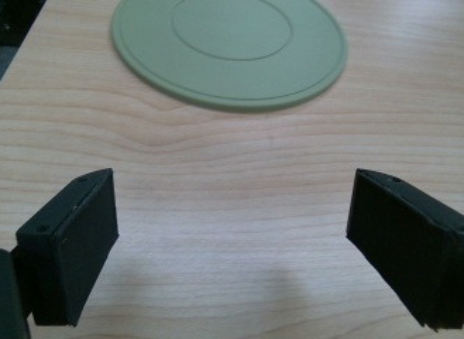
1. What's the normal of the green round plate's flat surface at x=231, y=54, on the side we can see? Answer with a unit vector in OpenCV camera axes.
x=0.15, y=-0.55, z=-0.82
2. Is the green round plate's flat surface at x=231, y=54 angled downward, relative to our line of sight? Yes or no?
No
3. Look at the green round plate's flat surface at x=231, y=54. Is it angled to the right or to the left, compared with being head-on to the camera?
Right
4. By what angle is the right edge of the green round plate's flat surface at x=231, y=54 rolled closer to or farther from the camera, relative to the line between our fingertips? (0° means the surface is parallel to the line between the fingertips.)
4° farther
